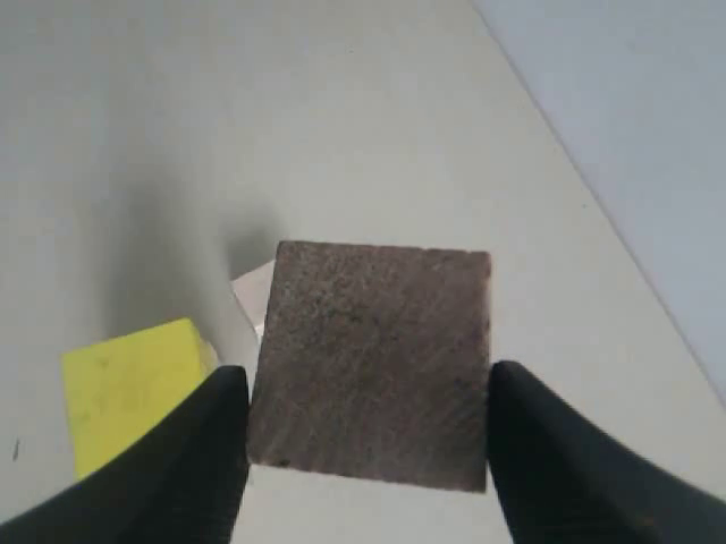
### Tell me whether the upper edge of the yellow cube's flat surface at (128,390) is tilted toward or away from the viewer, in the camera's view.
Away

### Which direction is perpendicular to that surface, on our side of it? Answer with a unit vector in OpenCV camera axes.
x=0.08, y=-0.44, z=-0.90

